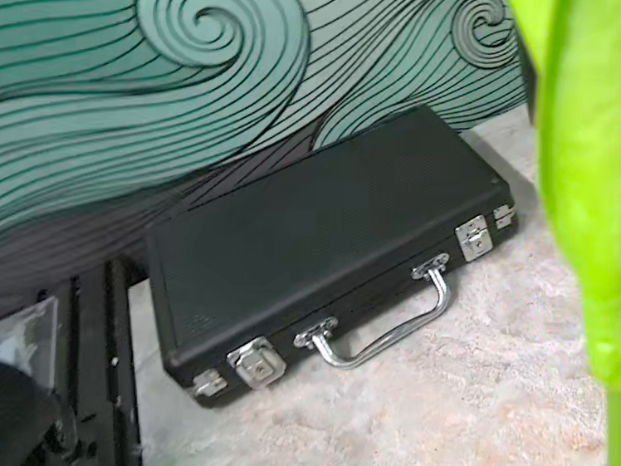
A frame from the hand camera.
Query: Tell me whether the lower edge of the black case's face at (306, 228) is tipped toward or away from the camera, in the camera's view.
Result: Toward the camera.
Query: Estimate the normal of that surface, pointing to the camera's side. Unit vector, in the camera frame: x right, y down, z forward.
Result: (-0.39, -0.72, -0.58)
